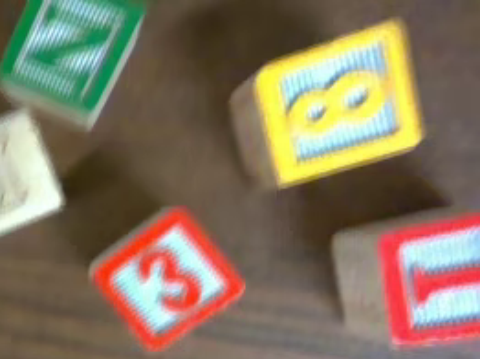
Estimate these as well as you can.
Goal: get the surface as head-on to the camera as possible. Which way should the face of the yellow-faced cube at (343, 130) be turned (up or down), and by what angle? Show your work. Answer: Normal (right, down, forward): (0.19, -0.01, -0.98)
Result: turn it 4 degrees down
